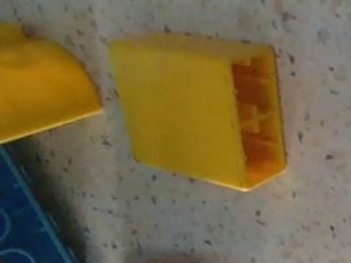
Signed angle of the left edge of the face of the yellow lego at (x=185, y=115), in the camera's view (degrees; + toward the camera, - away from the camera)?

-49

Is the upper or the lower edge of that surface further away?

lower

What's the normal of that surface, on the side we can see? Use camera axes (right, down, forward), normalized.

x=-0.74, y=0.30, z=-0.61

